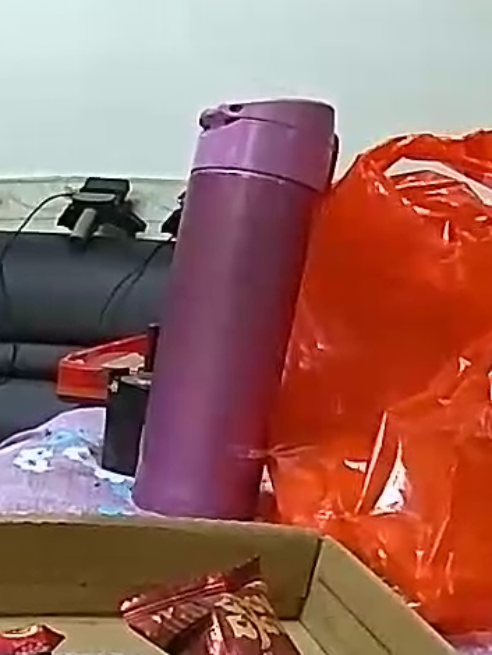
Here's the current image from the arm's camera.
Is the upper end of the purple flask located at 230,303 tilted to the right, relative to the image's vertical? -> Yes.
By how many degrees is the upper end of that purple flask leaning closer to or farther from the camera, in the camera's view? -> 4° farther.
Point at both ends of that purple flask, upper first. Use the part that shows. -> 273,94 and 190,518
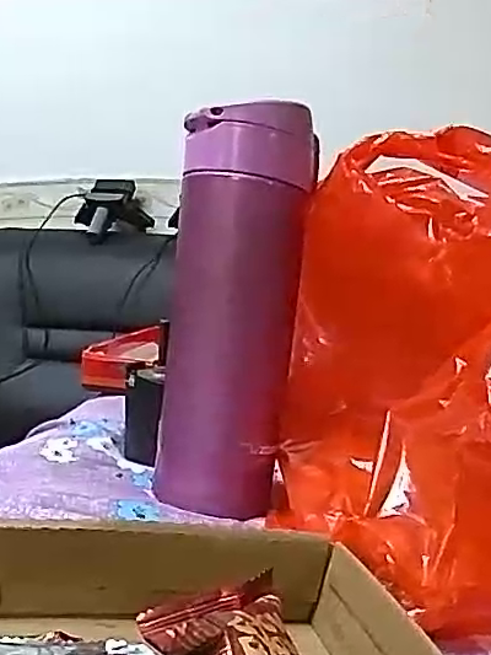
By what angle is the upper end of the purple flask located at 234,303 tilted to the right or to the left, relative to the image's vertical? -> 6° right.
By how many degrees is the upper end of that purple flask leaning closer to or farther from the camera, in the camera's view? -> 2° farther.
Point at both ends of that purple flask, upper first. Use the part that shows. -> 250,95 and 208,514
